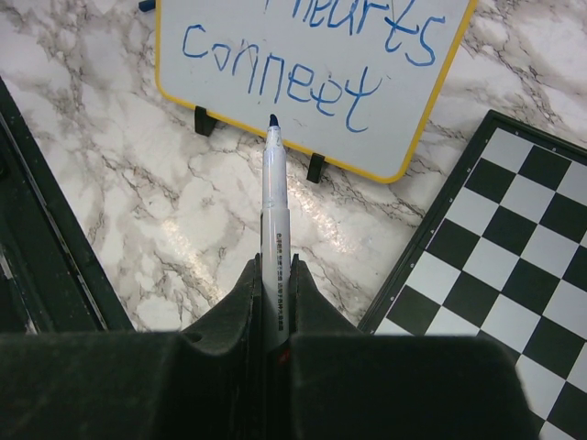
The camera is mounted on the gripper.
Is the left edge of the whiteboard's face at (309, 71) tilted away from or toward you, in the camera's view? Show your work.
Normal (right, down, forward): (-0.42, 0.41, -0.81)
Result: Away
